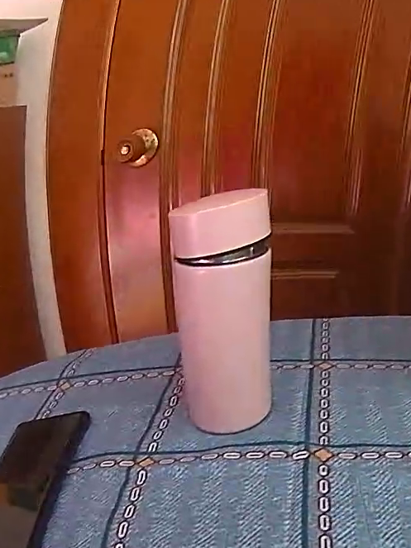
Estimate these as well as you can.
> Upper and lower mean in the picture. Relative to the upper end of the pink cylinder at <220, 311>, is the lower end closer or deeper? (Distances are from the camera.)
deeper
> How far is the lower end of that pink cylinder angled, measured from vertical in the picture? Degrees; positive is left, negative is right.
-1
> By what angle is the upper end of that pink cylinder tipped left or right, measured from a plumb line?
3° right
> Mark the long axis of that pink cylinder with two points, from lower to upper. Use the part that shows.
<227, 433> and <222, 191>
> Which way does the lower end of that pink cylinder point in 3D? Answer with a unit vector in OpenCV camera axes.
(0.06, 0.95, 0.31)
